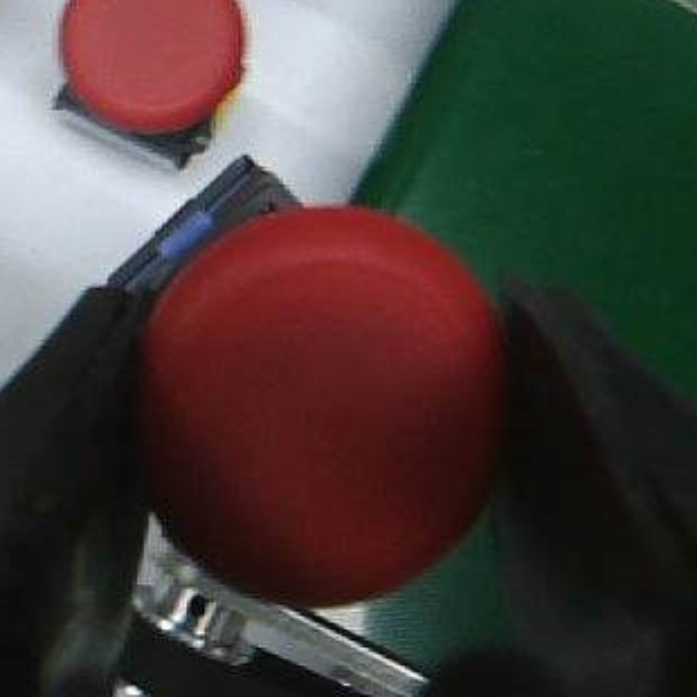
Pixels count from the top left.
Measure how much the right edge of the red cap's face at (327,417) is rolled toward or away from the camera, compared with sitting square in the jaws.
3° away

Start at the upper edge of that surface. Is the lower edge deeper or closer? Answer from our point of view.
deeper

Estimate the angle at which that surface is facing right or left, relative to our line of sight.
6° right

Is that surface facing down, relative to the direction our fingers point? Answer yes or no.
no

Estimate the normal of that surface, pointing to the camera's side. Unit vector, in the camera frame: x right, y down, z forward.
[0.12, 0.10, -0.99]

